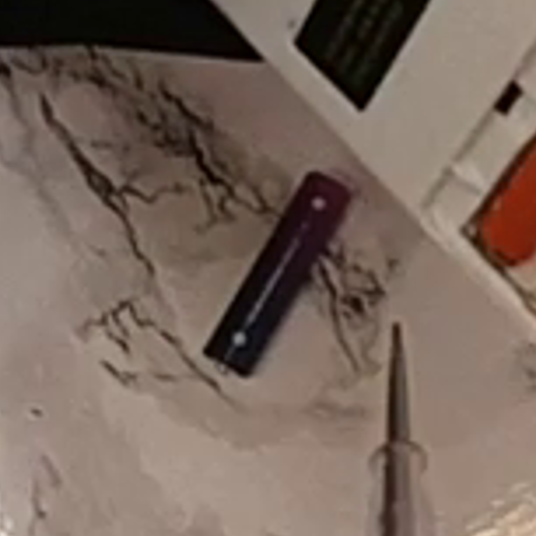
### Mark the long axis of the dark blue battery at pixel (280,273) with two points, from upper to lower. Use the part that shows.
(336,178) and (225,368)

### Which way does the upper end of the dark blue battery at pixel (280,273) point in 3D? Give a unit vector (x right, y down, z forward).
[0.50, -0.85, 0.15]

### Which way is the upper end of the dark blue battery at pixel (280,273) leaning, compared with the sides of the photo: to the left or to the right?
right

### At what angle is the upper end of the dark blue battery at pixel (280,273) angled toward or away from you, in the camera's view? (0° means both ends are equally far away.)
9° away

